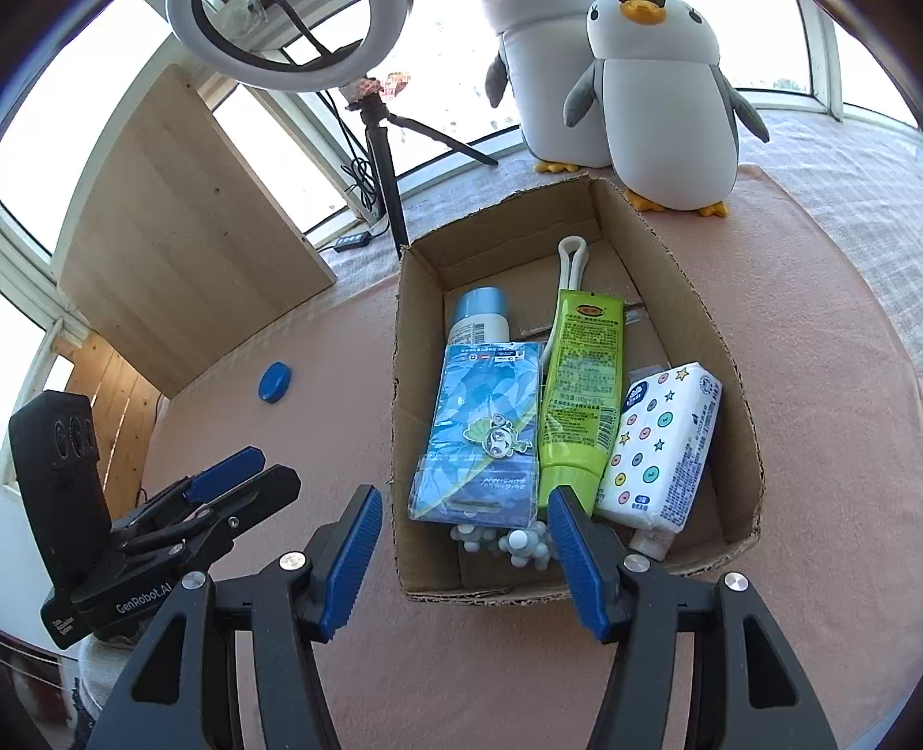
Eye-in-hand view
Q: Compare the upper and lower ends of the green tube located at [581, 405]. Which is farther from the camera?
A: upper
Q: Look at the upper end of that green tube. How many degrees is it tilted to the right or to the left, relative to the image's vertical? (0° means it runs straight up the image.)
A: right by 6 degrees
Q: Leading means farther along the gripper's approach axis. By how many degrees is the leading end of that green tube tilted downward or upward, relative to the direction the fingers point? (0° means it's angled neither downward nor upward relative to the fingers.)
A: up by 40 degrees
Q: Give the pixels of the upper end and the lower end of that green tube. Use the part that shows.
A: [590, 291] and [564, 517]
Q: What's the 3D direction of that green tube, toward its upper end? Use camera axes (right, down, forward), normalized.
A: [0.29, -0.74, 0.60]
